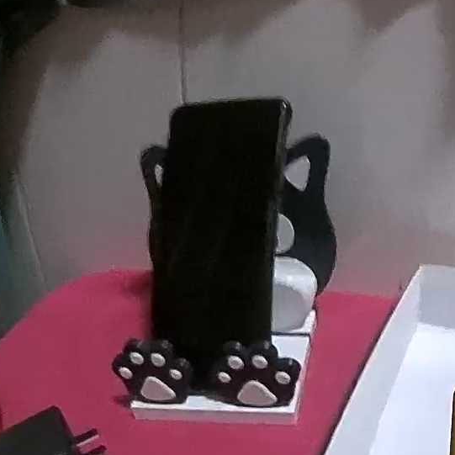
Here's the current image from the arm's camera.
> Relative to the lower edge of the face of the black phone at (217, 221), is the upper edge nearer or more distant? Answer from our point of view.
more distant
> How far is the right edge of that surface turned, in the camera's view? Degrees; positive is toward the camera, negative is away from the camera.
20
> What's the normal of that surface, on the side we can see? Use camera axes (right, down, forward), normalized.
x=-0.32, y=-0.15, z=-0.93
